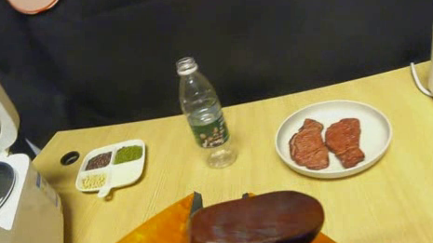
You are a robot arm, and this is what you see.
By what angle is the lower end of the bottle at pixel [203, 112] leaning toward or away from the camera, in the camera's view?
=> 23° away from the camera.
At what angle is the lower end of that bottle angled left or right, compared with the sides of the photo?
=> 22° right.
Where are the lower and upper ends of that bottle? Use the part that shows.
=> [225, 166] and [181, 58]
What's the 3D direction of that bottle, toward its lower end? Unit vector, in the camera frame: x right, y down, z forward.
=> x=0.30, y=0.86, z=0.42
